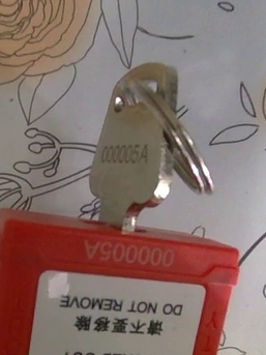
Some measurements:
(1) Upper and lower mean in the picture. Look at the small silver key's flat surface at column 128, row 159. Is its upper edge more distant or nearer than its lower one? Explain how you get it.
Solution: Normal (right, down, forward): x=-0.75, y=-0.22, z=-0.62
Result: More distant
